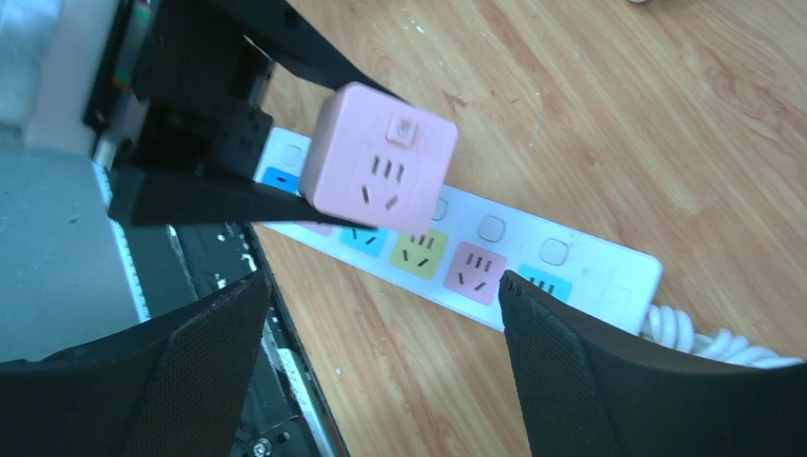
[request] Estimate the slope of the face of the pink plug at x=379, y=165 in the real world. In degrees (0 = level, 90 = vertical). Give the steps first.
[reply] Normal (right, down, forward): x=0.32, y=0.20, z=-0.93
Up: x=-0.26, y=-0.15, z=-0.95
Result: 40 degrees
